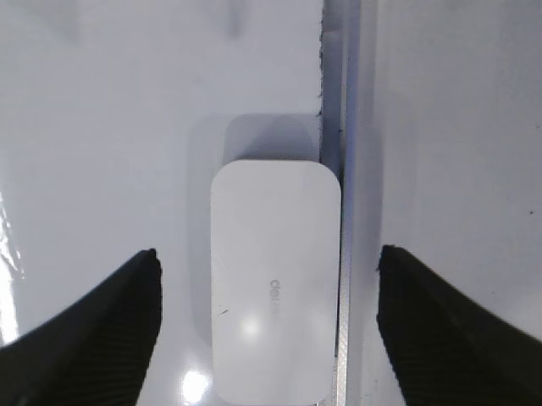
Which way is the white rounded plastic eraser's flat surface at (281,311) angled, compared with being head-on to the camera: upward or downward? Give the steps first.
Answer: Normal (right, down, forward): [0.01, 0.26, -0.97]
Result: down
